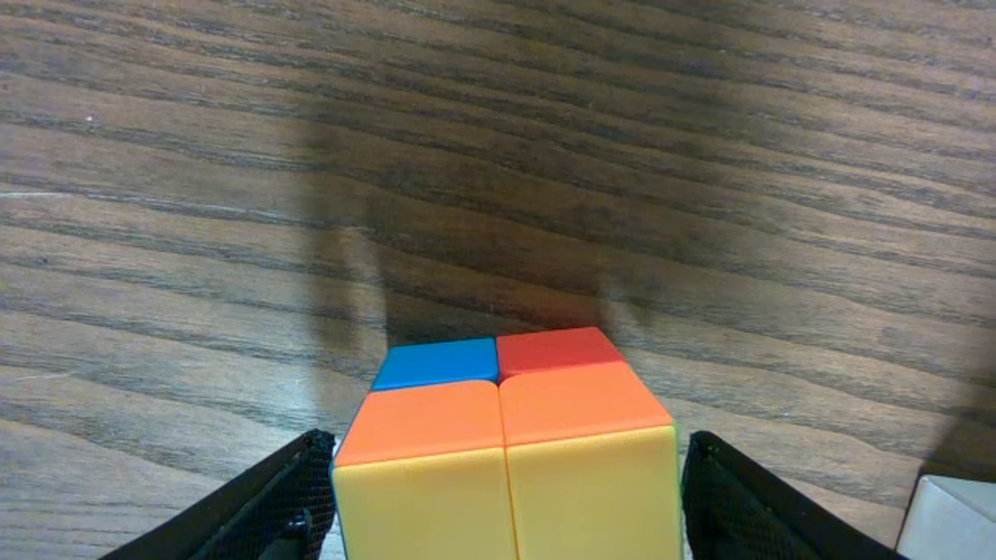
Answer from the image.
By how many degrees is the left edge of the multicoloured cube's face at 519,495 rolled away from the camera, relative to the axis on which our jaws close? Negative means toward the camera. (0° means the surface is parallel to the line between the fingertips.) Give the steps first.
Normal (right, down, forward): x=0.05, y=0.12, z=-0.99
Line between the fingertips: x=1.00, y=0.01, z=-0.01
Result: -3
